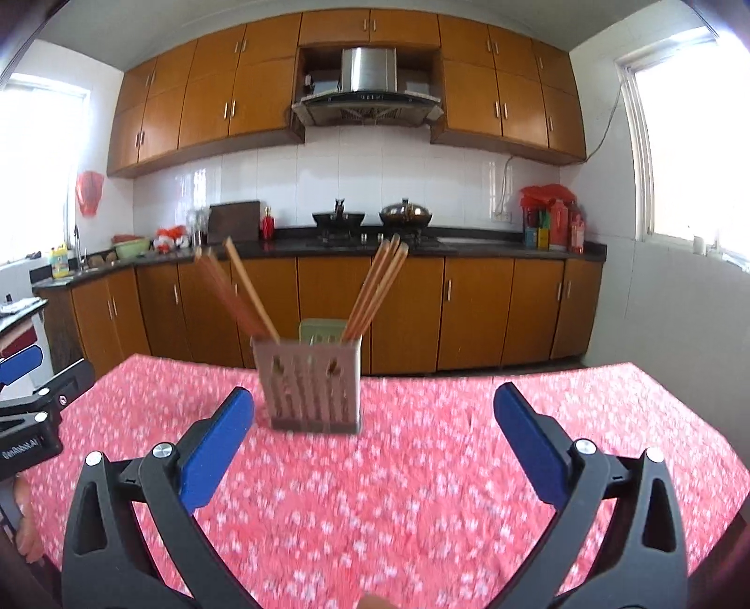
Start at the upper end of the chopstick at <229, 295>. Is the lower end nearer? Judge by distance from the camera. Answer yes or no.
No
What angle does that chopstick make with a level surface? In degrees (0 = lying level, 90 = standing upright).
61°
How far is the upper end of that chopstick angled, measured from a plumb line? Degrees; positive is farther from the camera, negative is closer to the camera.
-8
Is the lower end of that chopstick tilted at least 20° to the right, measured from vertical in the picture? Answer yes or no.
Yes
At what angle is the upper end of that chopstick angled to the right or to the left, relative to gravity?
To the left by 28°
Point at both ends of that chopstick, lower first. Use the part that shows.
<262, 341> and <197, 248>
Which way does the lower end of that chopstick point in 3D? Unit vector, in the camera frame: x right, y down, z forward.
(0.34, 0.75, 0.57)
